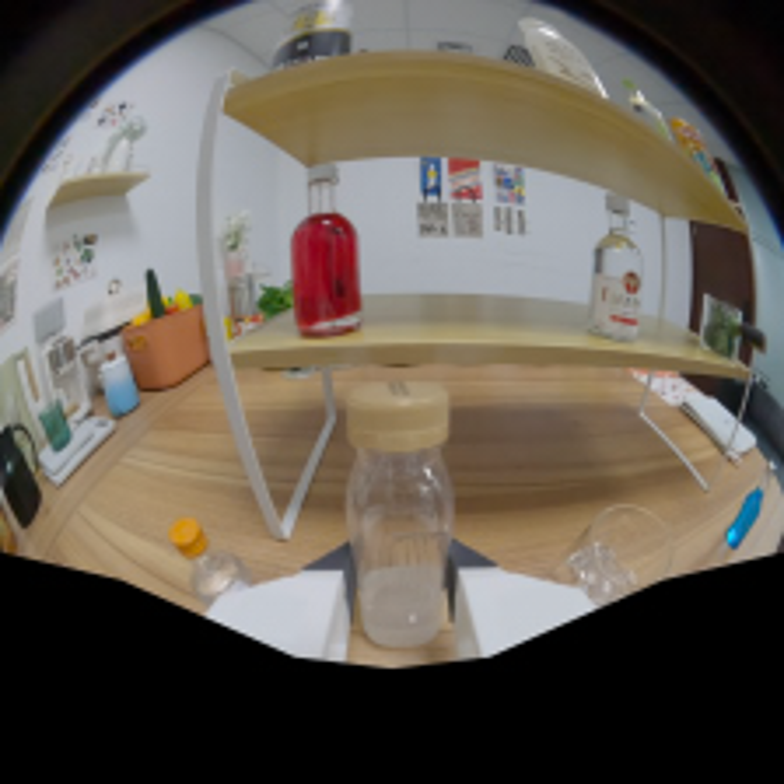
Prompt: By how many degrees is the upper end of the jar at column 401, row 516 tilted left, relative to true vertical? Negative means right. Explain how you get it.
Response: Ends: upper column 401, row 383; lower column 399, row 645
Axis, lower to upper (right, down, forward): [-0.01, -1.00, -0.09]
Up: [-0.03, -0.90, -0.43]
Result: -1

